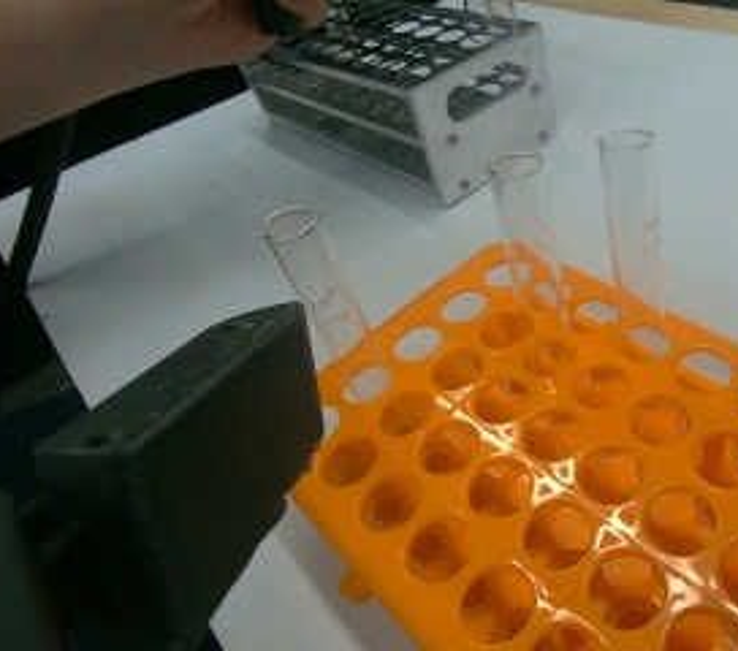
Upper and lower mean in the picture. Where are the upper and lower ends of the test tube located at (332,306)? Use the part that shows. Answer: (284,210) and (376,396)
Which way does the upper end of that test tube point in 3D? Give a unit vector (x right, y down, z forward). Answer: (-0.29, -0.69, -0.66)
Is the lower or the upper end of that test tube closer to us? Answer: Upper.
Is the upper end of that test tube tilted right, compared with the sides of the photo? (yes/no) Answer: No.
